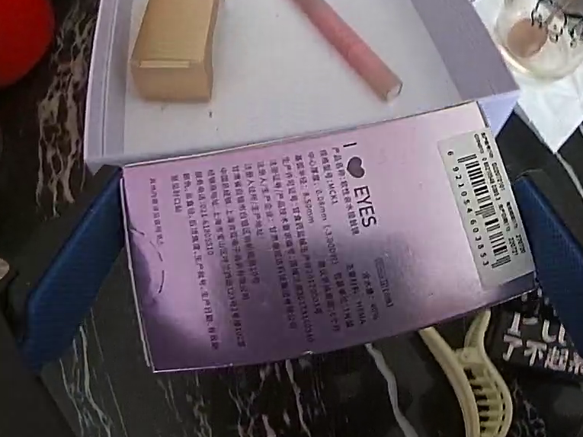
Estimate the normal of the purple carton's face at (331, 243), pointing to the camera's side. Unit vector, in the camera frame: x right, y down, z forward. x=-0.02, y=-0.14, z=-0.99
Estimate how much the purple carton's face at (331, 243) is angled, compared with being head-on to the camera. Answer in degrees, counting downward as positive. -5
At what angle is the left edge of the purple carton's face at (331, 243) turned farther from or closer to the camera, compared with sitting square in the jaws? 1 degree closer to the camera.
